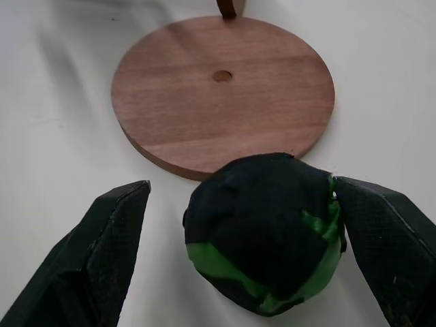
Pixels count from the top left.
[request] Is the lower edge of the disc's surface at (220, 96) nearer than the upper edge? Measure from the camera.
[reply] yes
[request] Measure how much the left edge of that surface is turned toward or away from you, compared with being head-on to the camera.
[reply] toward me by 3°
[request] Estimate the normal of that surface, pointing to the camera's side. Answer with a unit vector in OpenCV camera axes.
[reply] [0.03, -0.51, -0.86]
